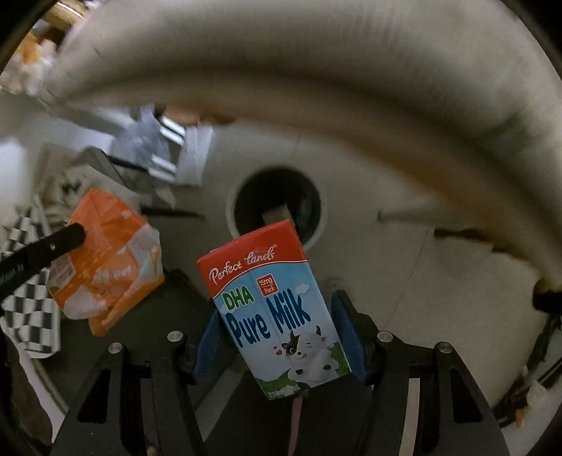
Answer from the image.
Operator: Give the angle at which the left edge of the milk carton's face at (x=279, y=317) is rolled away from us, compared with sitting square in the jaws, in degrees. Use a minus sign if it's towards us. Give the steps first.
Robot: Normal (right, down, forward): x=0.00, y=-0.14, z=-0.99
Line between the fingertips: x=1.00, y=0.00, z=0.01
Result: 0
